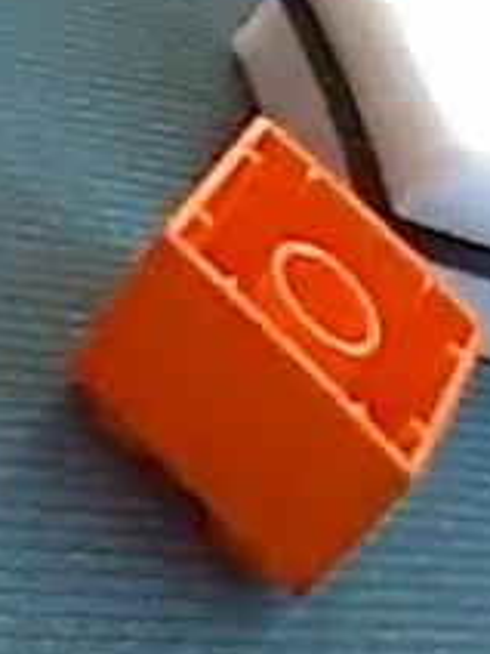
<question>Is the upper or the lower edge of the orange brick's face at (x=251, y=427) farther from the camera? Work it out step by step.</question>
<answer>Normal (right, down, forward): (-0.33, 0.38, -0.87)
Result: the lower edge</answer>
